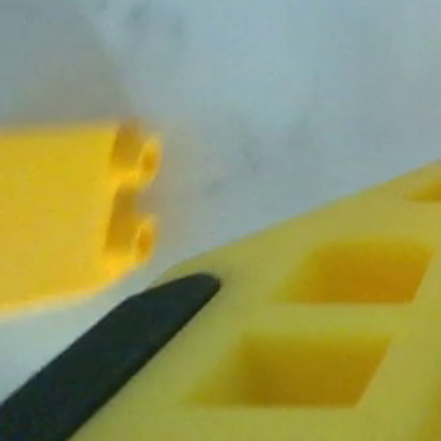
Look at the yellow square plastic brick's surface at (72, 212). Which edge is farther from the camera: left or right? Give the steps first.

Normal (right, down, forward): x=0.51, y=0.20, z=-0.84
Result: Right.

